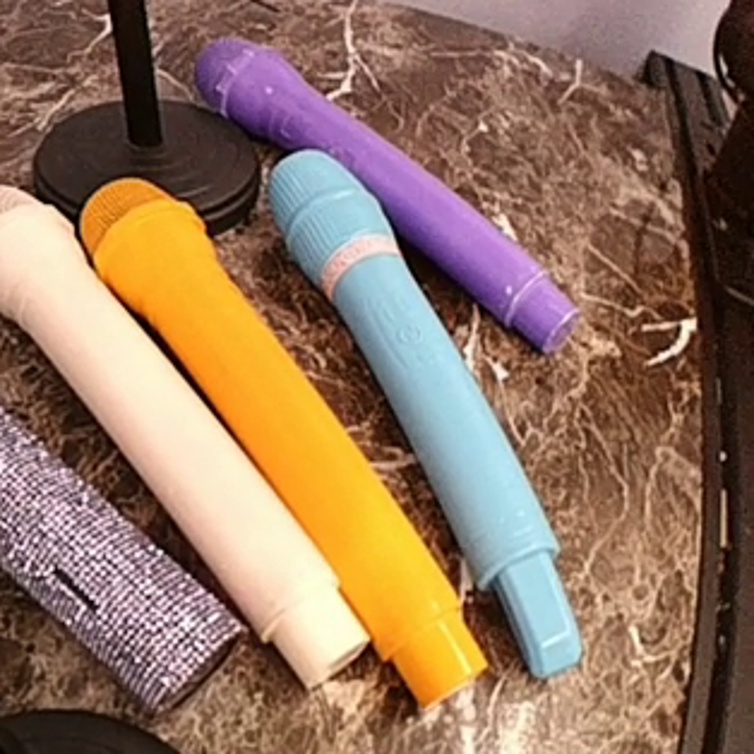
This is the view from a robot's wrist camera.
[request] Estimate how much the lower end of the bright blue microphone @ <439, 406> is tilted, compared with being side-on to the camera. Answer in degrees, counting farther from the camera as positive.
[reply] -28
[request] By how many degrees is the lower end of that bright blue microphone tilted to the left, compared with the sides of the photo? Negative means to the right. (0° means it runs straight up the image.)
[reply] -29
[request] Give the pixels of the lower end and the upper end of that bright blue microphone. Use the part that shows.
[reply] <563, 672> and <283, 160>
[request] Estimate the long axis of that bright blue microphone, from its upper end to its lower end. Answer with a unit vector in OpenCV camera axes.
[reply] (0.43, 0.77, -0.48)
